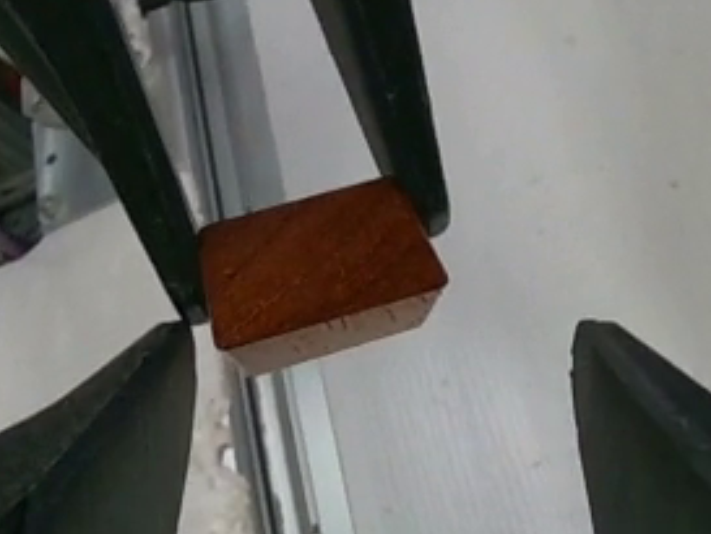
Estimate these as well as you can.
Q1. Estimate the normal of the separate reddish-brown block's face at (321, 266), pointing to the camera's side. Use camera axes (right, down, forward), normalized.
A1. x=-0.16, y=-0.58, z=-0.80

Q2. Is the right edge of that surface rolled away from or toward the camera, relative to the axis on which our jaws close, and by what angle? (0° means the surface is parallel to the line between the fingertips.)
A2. toward by 7 deg

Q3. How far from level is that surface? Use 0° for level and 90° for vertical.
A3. 19 deg

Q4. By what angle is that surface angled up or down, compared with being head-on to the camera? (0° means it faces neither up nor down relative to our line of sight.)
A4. up by 37 deg

